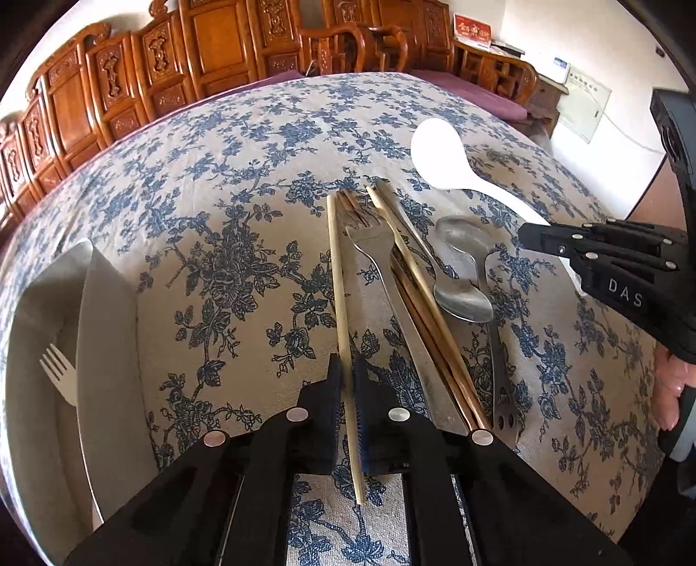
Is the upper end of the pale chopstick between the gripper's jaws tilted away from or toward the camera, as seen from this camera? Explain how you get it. Ends: upper (x=330, y=194); lower (x=359, y=504)
Axis, lower to upper (right, down, forward): [-0.09, -0.84, 0.54]
Result: Away from the camera.
